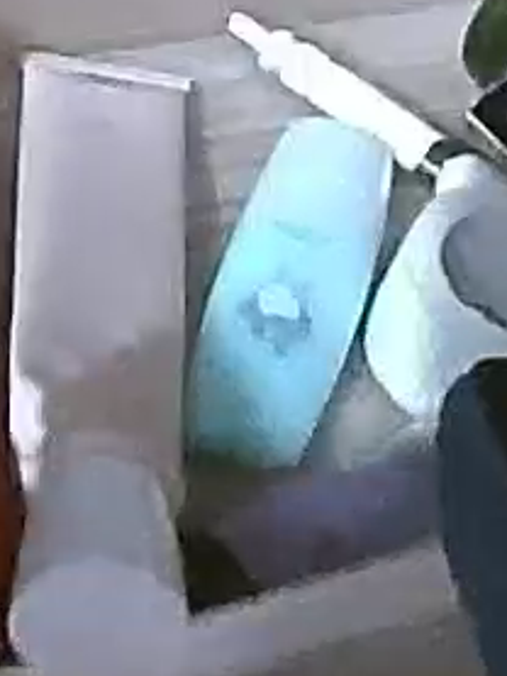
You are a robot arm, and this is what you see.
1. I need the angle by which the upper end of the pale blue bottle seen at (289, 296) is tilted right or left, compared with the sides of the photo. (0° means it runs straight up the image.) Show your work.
Ends: upper (342, 123); lower (235, 468)
Result: Right by 17°
